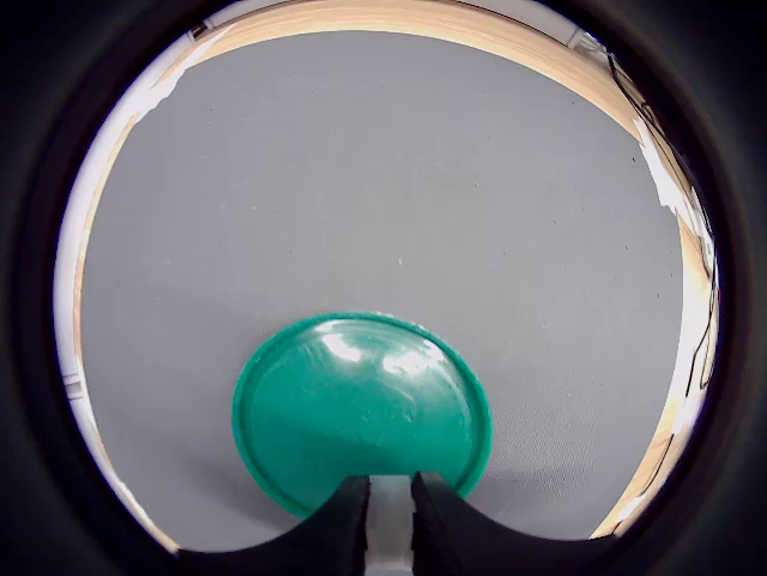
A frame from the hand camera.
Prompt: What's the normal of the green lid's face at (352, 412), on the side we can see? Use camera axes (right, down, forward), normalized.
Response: [-0.03, -0.07, -1.00]

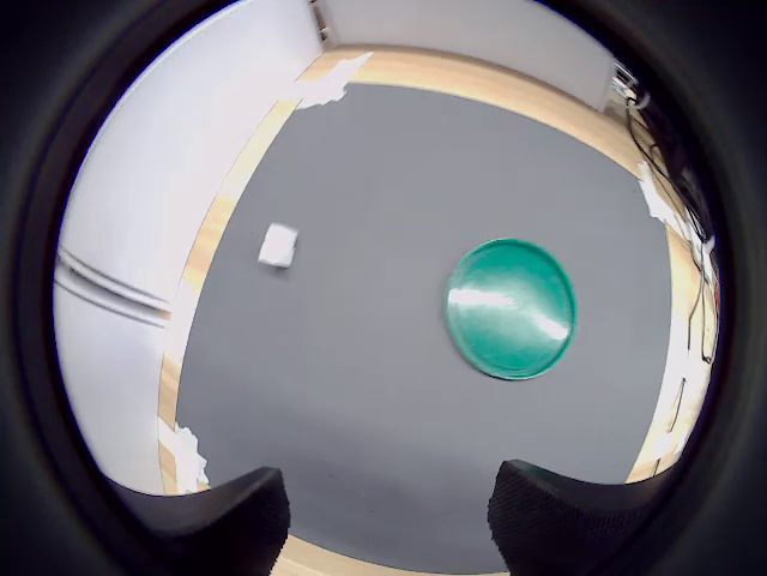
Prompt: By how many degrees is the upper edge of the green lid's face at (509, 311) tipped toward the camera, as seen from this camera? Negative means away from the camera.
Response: -11

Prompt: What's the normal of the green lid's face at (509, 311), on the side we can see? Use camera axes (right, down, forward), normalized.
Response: [-0.13, -0.25, -0.96]

